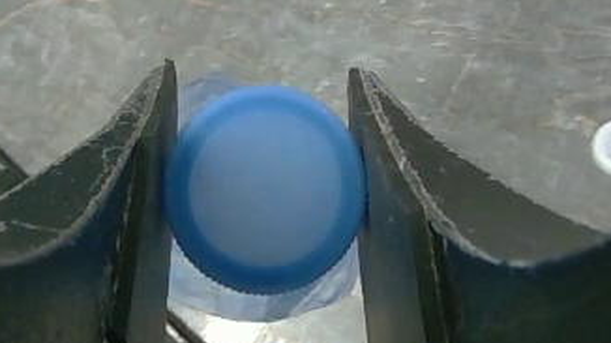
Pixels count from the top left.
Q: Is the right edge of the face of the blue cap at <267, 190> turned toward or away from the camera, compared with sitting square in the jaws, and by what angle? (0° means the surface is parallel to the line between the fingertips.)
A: Away by 1 deg
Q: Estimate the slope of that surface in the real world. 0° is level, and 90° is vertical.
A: 18 deg
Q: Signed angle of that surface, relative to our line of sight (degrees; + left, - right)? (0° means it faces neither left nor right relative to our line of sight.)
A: 0
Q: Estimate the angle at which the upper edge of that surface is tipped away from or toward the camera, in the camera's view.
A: Away by 5 deg
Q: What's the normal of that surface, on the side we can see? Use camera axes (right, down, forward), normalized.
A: (0.05, -0.12, -0.99)
